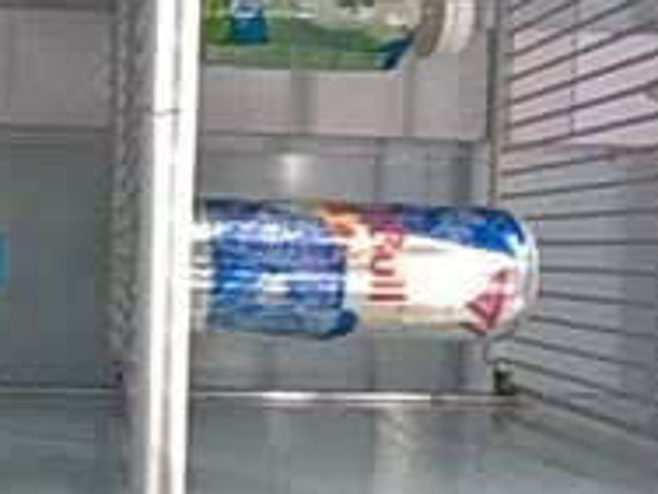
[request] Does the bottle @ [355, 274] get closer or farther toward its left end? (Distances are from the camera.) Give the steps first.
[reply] Ends: left [193, 272]; right [537, 276]
Axis, right to left (right, down, forward): (-0.96, -0.02, -0.30)
Result: Closer.
